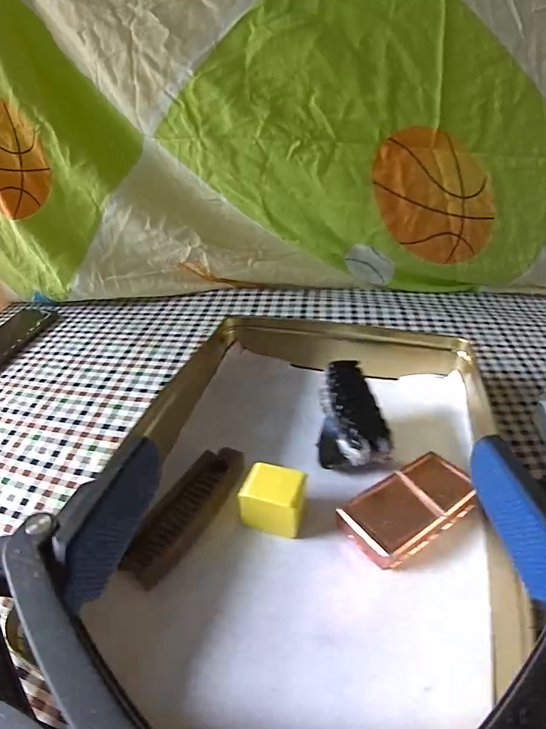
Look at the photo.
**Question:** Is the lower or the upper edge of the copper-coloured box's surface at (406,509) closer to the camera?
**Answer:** the lower edge

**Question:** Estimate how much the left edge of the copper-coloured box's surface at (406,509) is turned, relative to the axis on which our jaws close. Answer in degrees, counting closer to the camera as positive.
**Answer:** -1

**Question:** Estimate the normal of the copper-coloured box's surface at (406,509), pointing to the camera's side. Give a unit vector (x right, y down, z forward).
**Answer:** [-0.06, -0.84, -0.54]

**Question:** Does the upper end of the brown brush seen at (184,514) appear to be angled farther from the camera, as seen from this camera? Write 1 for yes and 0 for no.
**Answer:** 1

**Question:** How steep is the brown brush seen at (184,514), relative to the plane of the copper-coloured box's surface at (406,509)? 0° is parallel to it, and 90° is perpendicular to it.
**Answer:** 0°

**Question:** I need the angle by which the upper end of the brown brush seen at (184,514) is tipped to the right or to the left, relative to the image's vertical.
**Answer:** to the right by 37°

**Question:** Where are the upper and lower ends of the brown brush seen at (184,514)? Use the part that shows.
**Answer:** (234,447) and (133,580)

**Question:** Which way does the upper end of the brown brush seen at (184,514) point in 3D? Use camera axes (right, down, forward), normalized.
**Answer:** [0.43, -0.51, 0.74]

